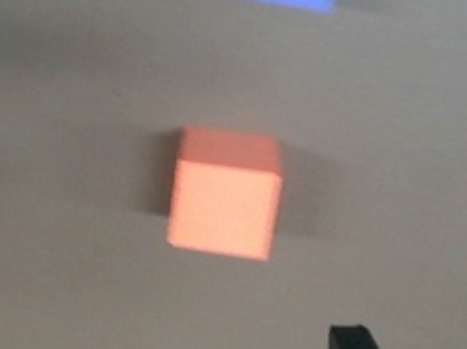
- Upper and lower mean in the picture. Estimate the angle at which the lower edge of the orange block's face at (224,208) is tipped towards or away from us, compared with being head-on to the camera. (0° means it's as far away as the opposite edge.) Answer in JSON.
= {"direction": "away", "degrees": 26}
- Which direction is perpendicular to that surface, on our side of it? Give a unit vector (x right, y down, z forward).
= [-0.02, 0.40, -0.92]
